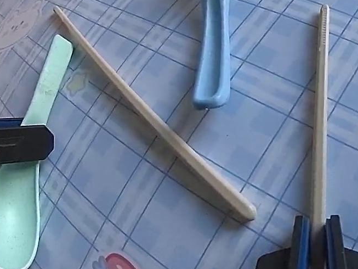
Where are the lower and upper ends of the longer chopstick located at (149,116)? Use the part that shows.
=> (255,217) and (55,7)
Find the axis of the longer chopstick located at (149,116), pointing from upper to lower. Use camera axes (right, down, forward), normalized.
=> x=0.61, y=0.57, z=-0.56
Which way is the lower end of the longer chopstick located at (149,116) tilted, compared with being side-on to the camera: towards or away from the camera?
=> towards
